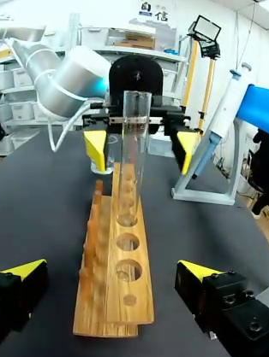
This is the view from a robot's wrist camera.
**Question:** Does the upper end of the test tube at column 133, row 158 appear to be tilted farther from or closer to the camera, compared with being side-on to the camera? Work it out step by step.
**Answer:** Ends: upper column 138, row 91; lower column 126, row 226
Axis, lower to upper (right, down, forward): [0.10, -0.91, -0.41]
Result: Closer to the camera.

